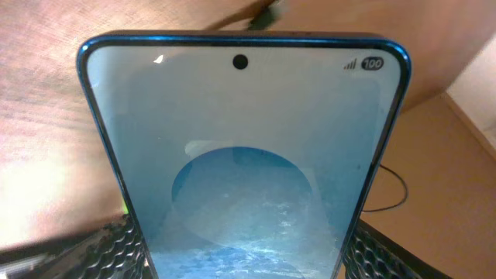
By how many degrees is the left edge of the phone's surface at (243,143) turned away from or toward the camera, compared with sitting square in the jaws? 1 degree away from the camera
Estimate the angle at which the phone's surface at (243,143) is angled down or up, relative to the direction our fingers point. 6 degrees down
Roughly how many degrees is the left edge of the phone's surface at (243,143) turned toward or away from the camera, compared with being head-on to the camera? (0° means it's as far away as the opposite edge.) 3 degrees away from the camera
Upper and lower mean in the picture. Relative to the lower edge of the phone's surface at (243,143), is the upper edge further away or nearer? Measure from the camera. nearer
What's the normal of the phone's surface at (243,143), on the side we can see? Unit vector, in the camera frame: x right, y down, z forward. (-0.03, 0.53, -0.85)
